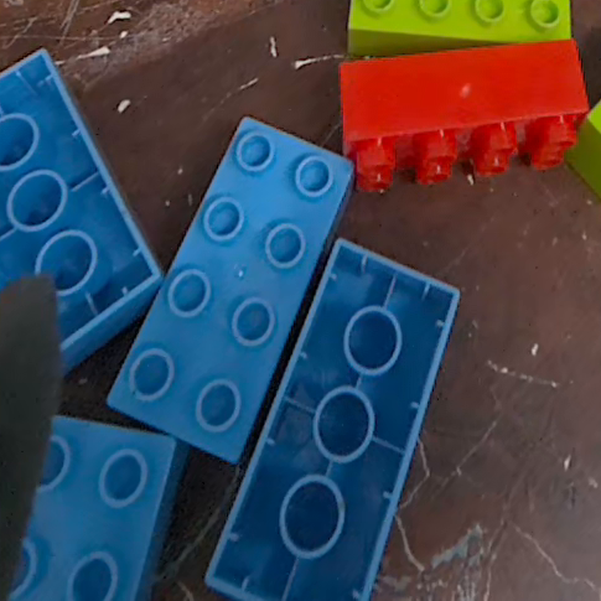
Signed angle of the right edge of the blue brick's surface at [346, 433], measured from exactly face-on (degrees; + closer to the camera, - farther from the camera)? 2
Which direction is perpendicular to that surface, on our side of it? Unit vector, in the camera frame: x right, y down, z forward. (-0.09, -0.21, -0.97)
